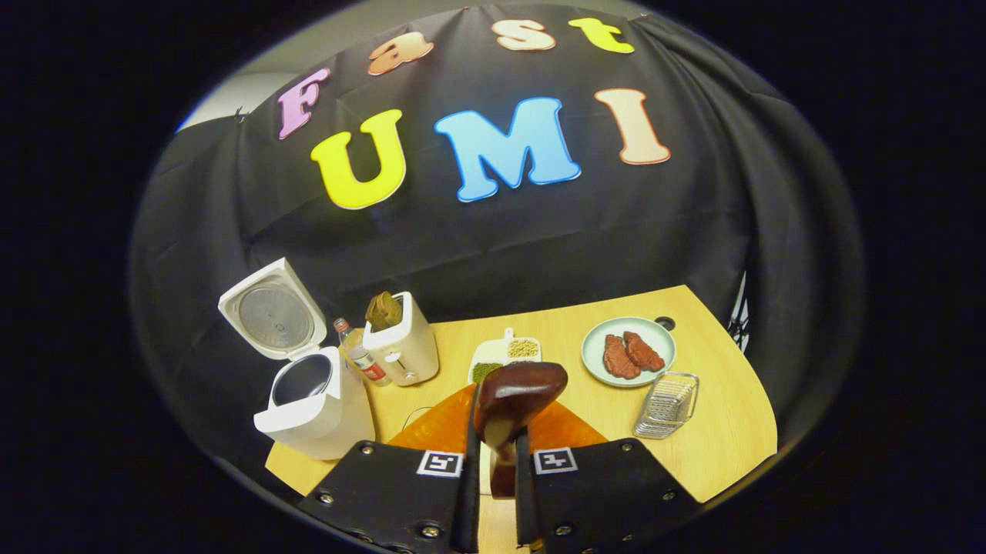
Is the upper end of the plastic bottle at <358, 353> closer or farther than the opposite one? Closer.
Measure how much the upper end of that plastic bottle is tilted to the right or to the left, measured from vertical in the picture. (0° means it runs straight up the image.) Left by 36 deg.
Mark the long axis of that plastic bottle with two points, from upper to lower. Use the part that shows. <336, 319> and <384, 386>
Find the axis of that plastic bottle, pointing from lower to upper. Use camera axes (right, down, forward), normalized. x=-0.23, y=-0.90, z=-0.36
